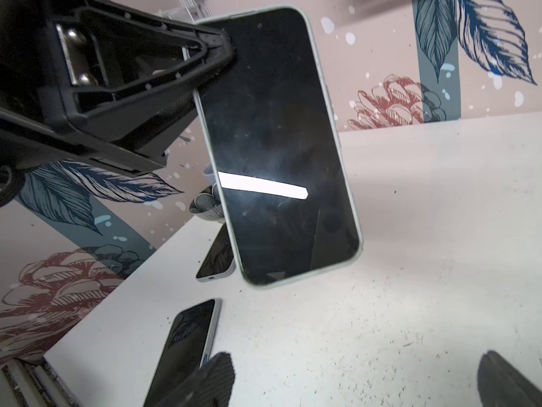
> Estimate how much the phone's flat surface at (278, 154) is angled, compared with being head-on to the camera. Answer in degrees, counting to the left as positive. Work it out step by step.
Normal (right, down, forward): [-0.28, -0.05, -0.96]
Result: 15
